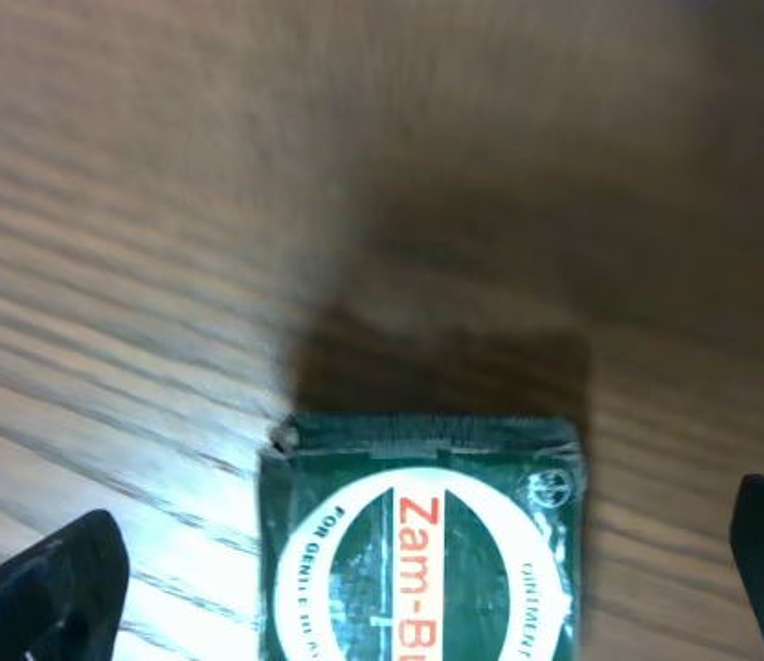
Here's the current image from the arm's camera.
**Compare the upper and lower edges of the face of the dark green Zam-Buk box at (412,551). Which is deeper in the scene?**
the lower edge

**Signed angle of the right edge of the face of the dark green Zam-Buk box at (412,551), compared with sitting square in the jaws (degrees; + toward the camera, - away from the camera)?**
-1

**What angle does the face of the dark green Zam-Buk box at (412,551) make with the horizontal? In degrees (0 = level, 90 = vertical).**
3 degrees

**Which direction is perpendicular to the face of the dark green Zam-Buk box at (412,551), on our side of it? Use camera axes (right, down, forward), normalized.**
[-0.04, 0.08, -1.00]

